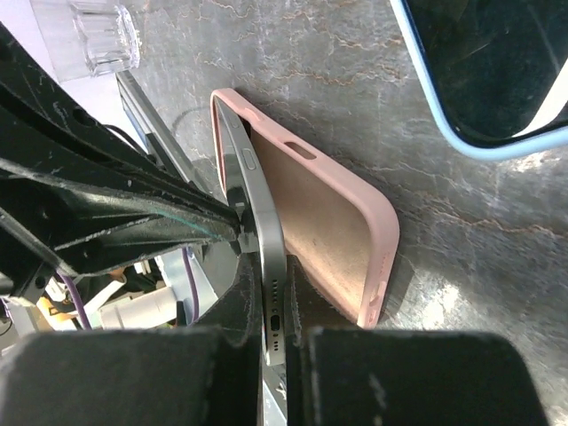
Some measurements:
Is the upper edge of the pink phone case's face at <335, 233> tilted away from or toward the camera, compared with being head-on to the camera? Toward.
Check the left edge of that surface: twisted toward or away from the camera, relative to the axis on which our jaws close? Away.
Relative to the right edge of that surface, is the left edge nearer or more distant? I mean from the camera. More distant.
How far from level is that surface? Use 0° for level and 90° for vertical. 8°.
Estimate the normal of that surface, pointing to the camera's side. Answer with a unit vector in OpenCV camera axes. x=-0.86, y=0.38, z=-0.35
